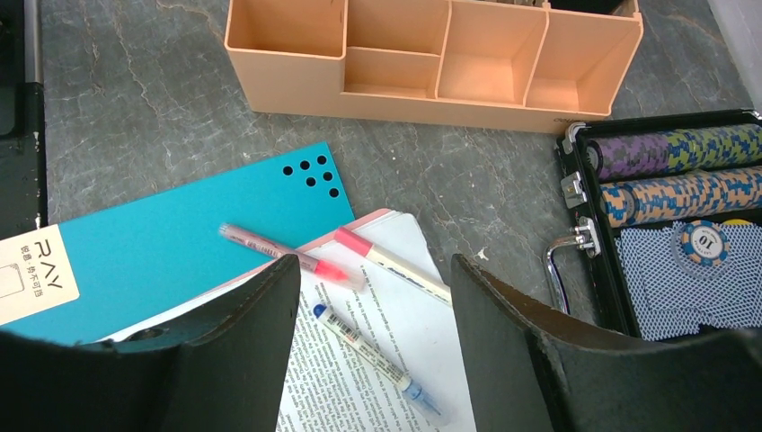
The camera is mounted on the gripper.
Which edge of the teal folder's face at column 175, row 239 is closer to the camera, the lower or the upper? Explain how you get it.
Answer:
Normal (right, down, forward): x=0.15, y=-0.19, z=-0.97
Result: The lower edge.
